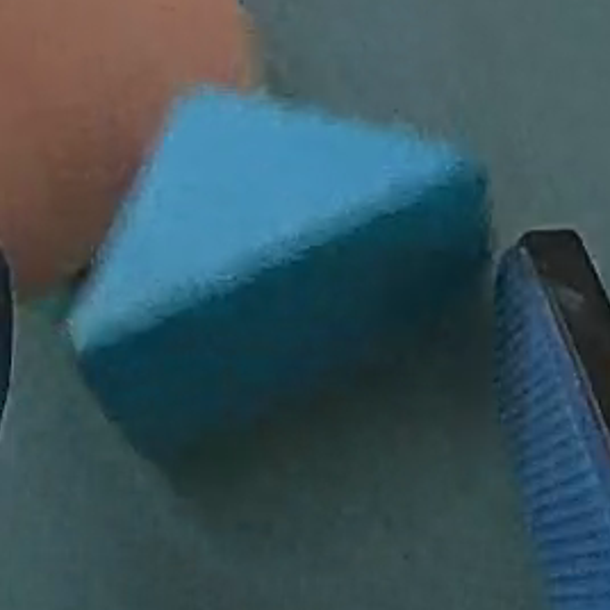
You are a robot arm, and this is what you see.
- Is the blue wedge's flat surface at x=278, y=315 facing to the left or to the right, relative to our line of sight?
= to the right
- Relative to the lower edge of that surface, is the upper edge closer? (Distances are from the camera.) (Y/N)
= Y
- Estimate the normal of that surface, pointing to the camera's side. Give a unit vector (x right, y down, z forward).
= [0.42, 0.78, -0.47]
